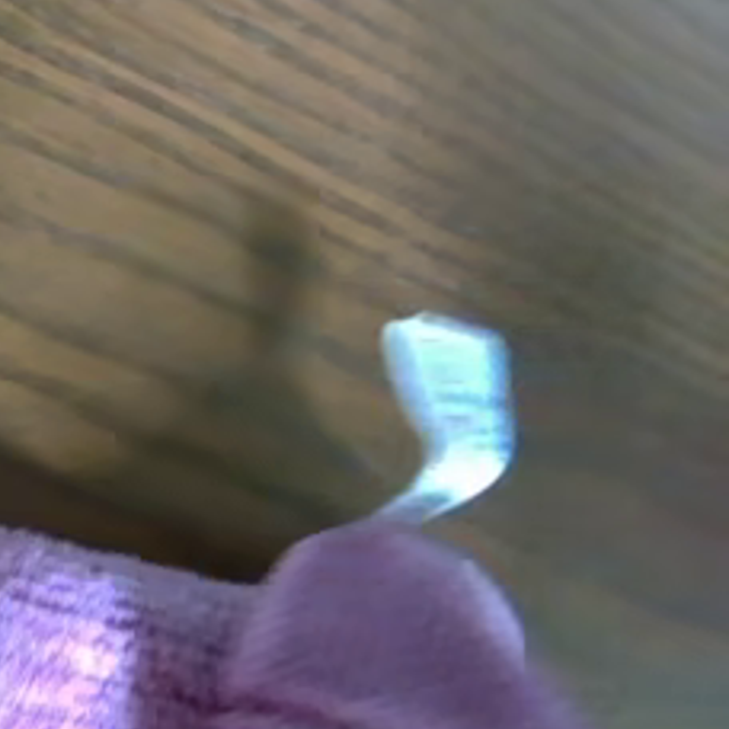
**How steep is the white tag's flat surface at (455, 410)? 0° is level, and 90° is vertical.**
0 degrees

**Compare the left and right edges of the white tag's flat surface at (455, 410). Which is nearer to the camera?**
The left edge

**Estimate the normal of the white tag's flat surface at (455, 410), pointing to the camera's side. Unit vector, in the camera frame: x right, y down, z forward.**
(0.83, 0.04, -0.56)

